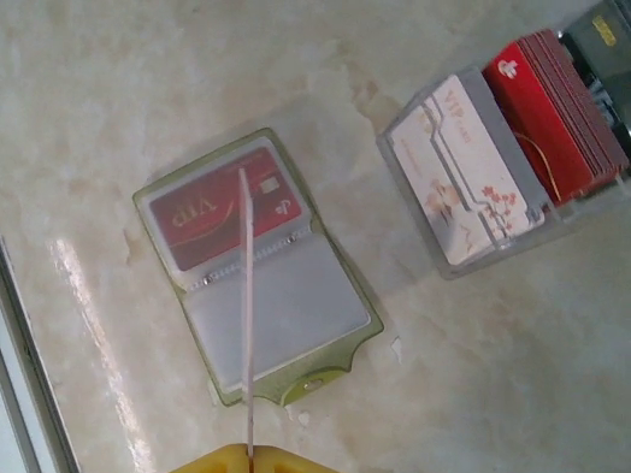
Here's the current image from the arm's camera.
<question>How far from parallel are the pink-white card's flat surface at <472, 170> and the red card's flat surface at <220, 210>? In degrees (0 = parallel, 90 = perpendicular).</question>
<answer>59 deg</answer>
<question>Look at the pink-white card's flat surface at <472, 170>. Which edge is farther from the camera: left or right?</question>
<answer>Left</answer>
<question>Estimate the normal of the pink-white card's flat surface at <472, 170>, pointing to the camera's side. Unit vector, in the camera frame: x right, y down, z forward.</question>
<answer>x=-0.76, y=0.17, z=-0.63</answer>
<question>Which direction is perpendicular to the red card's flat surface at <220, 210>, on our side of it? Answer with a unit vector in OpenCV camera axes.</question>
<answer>x=0.03, y=-0.33, z=-0.94</answer>
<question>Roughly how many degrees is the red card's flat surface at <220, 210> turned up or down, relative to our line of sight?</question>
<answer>Up by 23 deg</answer>
